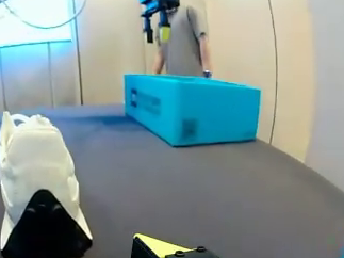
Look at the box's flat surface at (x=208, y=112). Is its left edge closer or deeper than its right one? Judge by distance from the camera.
Closer.
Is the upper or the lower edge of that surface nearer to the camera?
Upper.
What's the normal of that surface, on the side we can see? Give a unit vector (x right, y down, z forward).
[0.49, 0.27, -0.83]
